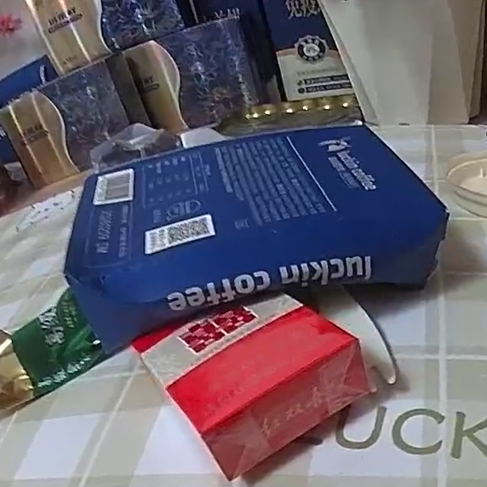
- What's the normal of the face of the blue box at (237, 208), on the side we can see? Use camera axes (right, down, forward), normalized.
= [-0.15, -0.83, -0.54]
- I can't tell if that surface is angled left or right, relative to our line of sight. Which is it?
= Left.
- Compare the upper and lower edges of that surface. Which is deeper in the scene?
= Upper.
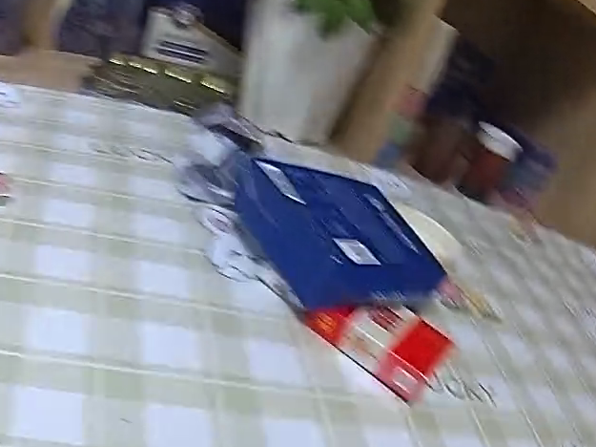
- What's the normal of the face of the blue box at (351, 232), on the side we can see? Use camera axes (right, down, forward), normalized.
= [0.52, -0.73, -0.44]
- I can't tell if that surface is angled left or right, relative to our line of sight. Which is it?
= Right.
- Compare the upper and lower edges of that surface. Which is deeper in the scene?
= Upper.
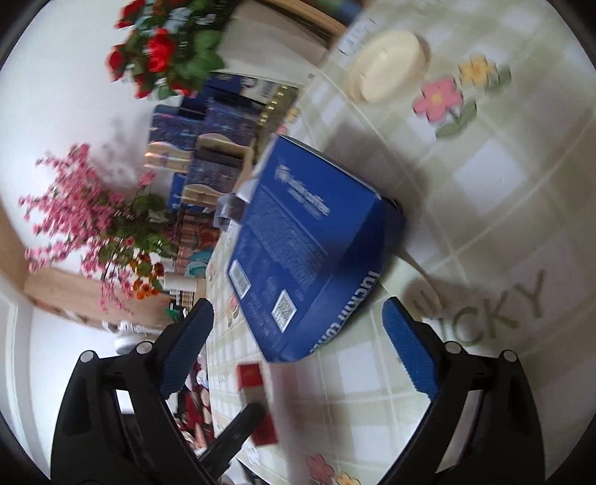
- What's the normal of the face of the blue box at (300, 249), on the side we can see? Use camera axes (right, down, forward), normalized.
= [-0.77, -0.03, -0.64]
